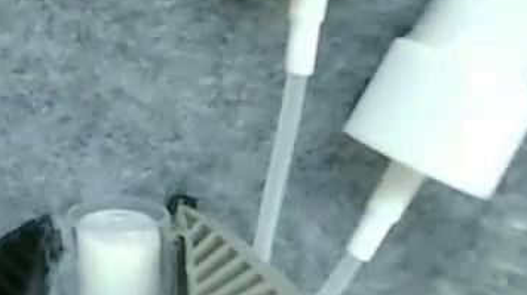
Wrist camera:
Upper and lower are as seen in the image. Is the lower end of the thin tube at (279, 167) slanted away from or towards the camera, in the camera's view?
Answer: away from the camera
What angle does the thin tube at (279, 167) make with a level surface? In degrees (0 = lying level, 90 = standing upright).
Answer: 1 degree
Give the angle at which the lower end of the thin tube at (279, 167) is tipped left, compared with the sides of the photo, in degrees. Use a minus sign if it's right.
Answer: 12
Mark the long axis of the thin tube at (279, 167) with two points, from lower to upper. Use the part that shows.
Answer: (259, 259) and (299, 75)
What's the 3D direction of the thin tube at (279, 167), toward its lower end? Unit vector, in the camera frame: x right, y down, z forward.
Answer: [-0.19, 0.94, 0.28]
